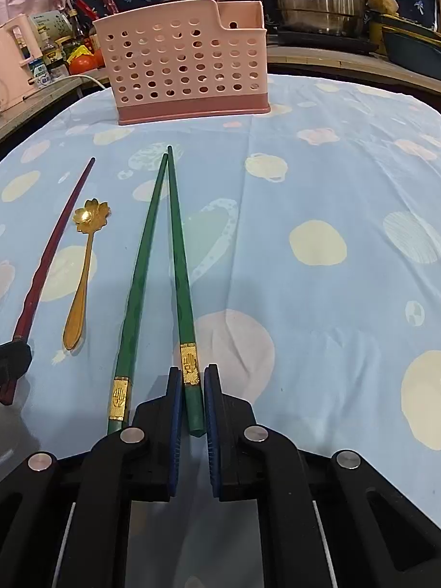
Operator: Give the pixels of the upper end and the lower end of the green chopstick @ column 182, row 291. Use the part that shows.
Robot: column 169, row 146 and column 198, row 436
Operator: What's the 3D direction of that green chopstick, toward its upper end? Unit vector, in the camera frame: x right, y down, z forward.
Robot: x=-0.15, y=-0.78, z=0.60
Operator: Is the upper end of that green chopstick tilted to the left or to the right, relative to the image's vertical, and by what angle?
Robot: 6 degrees left.
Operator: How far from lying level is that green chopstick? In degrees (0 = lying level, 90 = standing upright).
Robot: 1 degree.
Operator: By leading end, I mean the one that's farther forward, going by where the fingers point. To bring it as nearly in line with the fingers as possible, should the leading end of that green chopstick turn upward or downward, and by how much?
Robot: Turn it 39 degrees down.
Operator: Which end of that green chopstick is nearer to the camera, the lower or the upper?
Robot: Lower.
